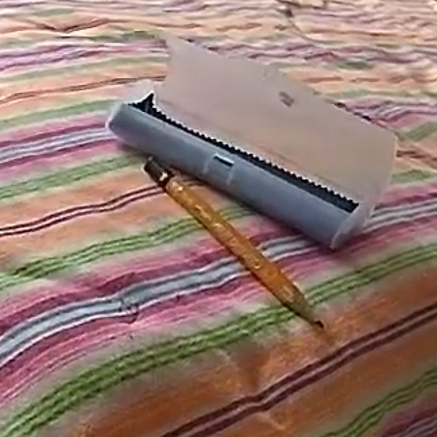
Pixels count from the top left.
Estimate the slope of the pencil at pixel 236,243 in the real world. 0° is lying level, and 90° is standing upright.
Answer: 5°
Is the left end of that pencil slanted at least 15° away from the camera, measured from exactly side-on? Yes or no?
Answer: yes
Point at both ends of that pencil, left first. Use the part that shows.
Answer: 146,159 and 322,330
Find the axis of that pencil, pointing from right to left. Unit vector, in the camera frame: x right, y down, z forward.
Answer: [-0.58, -0.55, 0.60]
